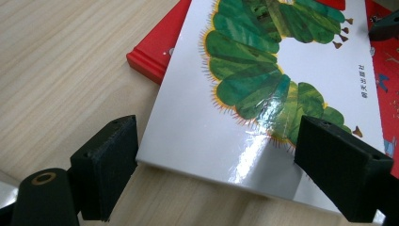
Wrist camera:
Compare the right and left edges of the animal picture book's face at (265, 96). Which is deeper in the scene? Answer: right
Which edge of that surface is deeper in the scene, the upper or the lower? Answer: upper
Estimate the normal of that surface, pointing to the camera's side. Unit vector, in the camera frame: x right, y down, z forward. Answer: x=0.14, y=-0.33, z=-0.93
